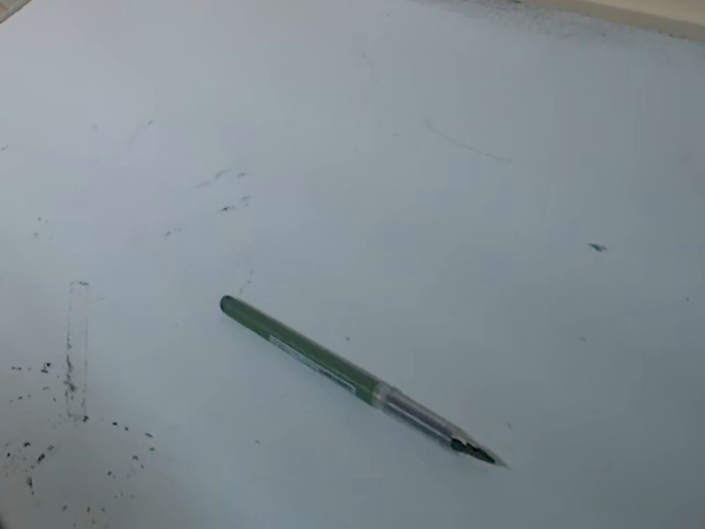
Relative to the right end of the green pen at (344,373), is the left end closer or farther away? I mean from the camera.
Farther away.

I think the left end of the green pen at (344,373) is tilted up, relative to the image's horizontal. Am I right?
Yes.

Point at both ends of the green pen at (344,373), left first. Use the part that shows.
(220,300) and (499,464)

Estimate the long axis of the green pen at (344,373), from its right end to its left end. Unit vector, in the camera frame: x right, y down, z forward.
(-0.88, -0.33, 0.33)

